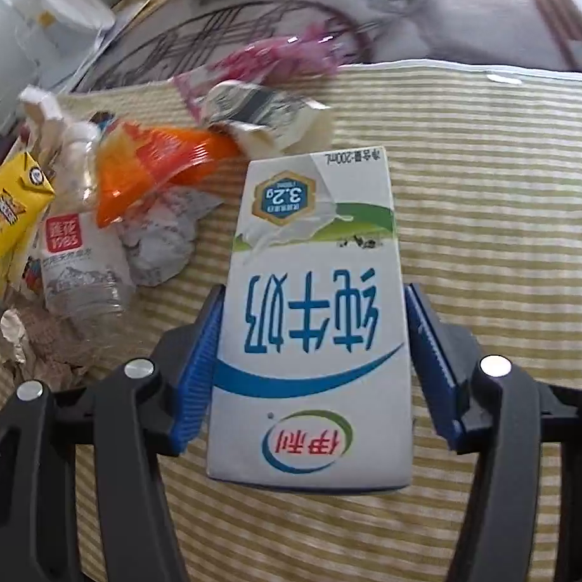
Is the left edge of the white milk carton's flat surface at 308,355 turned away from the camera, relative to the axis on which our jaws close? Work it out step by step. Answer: Normal (right, down, forward): (-0.25, -0.35, -0.90)
Line between the fingertips: (1.00, 0.01, -0.06)
Result: Yes
